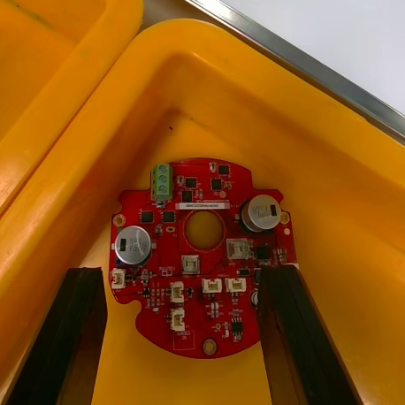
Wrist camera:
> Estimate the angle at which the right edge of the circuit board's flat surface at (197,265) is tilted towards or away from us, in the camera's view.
6° away from us
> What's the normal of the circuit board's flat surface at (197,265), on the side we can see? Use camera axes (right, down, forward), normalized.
x=0.12, y=-0.18, z=-0.98
